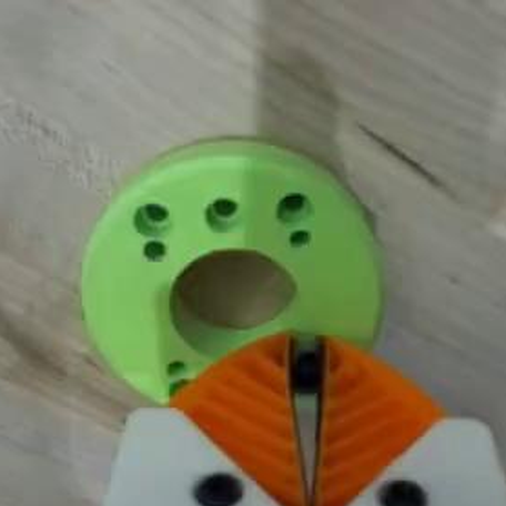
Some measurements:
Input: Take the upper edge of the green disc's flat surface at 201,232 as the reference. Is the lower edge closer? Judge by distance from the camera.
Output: no
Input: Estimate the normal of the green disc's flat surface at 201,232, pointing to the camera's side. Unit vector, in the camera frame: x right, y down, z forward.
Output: [-0.02, 0.41, -0.91]
